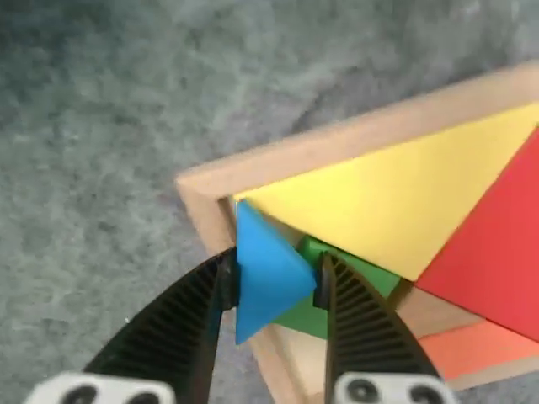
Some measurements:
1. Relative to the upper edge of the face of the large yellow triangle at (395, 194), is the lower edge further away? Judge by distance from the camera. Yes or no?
Yes
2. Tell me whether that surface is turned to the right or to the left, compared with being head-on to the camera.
To the right
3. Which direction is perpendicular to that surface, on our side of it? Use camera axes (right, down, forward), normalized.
(0.08, 0.40, -0.91)
